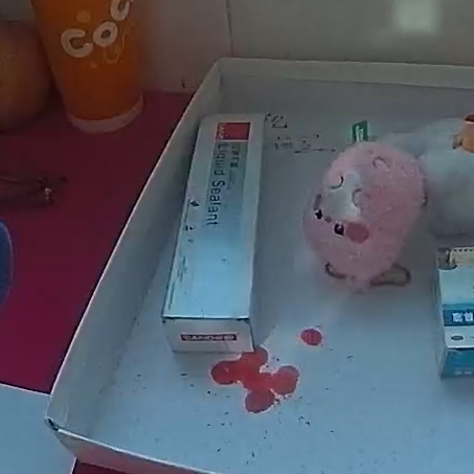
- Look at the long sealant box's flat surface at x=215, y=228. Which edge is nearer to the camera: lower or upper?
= lower
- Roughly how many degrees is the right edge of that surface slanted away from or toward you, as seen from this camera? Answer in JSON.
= {"direction": "toward", "degrees": 9}
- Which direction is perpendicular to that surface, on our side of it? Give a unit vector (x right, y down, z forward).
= x=-0.09, y=-0.69, z=-0.72
